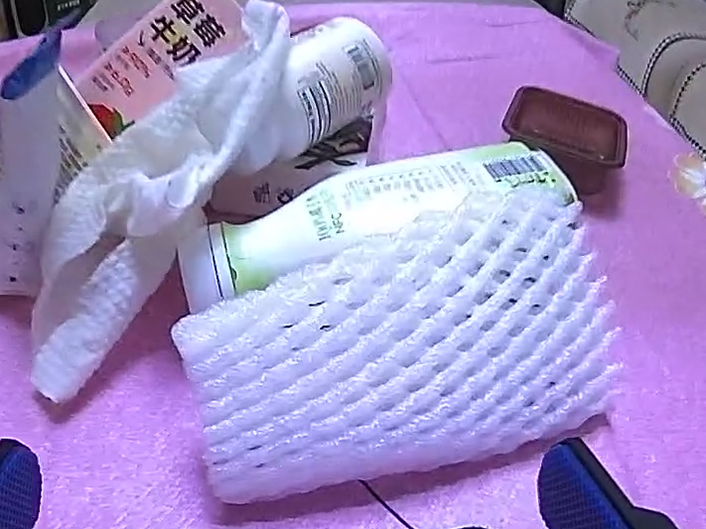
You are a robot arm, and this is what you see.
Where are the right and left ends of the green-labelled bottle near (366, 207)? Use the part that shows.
(556, 139) and (177, 278)
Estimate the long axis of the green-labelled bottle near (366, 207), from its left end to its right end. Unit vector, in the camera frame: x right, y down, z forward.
x=0.91, y=-0.35, z=0.20
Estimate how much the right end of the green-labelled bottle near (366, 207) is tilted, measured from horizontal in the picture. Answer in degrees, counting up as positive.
20
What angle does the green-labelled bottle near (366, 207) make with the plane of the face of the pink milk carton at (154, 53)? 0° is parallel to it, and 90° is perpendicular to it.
13 degrees.
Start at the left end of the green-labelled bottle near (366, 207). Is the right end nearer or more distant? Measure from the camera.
More distant.
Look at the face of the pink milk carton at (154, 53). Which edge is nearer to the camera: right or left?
The left edge.
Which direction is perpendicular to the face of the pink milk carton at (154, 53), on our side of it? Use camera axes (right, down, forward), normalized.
x=0.48, y=0.14, z=-0.87
